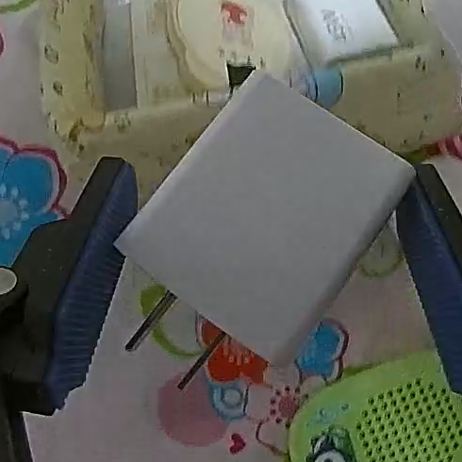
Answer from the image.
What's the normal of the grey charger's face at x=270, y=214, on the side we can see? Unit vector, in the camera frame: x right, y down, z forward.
(-0.06, -0.18, -0.98)
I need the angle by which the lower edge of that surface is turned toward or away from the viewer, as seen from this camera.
Toward by 12 degrees.
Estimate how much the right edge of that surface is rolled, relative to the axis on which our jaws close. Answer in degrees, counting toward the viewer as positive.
1
